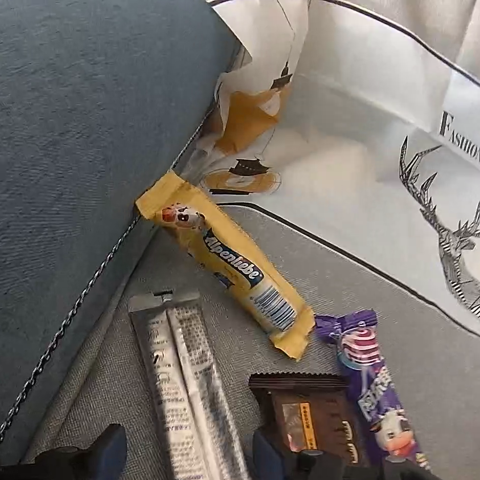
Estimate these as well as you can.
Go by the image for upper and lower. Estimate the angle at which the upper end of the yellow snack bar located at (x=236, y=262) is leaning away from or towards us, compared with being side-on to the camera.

8° towards.

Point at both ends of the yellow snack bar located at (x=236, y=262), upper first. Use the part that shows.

(x=156, y=181) and (x=311, y=347)

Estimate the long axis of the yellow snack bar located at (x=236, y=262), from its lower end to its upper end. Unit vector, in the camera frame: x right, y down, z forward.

(-0.68, -0.73, -0.09)

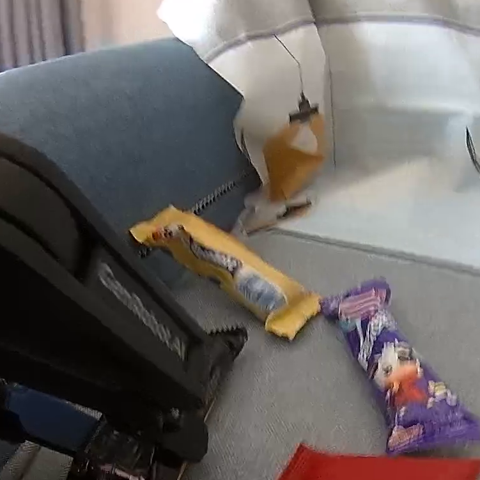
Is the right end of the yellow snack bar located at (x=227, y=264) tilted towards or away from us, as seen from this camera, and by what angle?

25° towards.

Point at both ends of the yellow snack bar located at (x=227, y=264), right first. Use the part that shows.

(x=310, y=322) and (x=145, y=208)

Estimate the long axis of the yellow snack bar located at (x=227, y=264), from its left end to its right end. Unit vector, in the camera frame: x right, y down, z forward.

(0.75, 0.51, -0.41)

